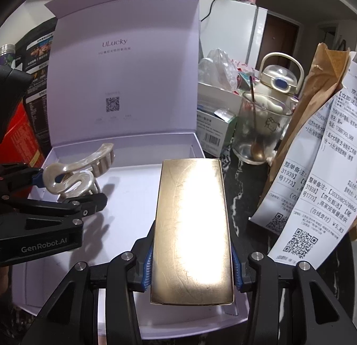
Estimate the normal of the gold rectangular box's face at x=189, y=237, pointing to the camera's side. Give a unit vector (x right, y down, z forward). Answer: x=-0.08, y=-0.59, z=-0.80
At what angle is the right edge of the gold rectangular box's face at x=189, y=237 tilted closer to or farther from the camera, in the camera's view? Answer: closer by 2°
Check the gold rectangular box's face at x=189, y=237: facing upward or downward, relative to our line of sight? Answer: up
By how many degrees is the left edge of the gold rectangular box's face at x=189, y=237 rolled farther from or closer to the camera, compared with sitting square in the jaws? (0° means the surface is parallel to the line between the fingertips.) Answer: farther by 1°
